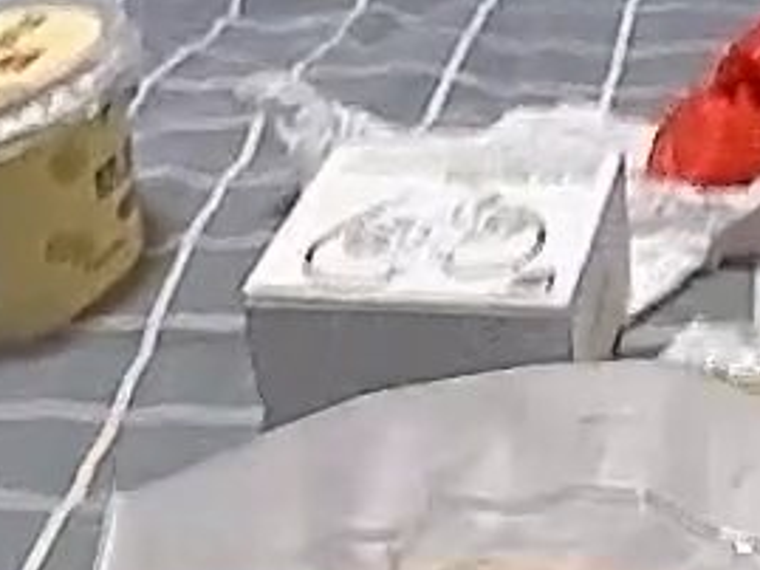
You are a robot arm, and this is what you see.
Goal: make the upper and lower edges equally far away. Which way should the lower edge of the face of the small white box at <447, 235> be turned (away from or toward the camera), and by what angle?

turn it 59 degrees away from the camera

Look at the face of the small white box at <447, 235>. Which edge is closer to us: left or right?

the right edge

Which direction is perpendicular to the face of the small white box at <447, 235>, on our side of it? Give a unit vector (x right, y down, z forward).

x=-0.13, y=-0.84, z=-0.53

